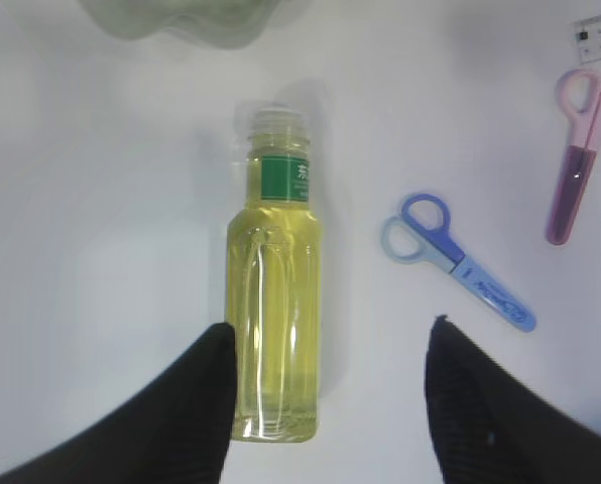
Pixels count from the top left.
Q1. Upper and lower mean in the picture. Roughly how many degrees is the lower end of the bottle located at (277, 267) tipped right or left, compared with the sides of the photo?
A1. 0 degrees

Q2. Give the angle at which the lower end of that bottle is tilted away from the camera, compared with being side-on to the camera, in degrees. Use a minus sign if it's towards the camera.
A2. 3

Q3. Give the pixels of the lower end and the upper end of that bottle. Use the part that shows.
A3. (276, 443) and (278, 103)

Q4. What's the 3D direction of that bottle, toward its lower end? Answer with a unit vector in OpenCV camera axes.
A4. x=0.00, y=1.00, z=0.00

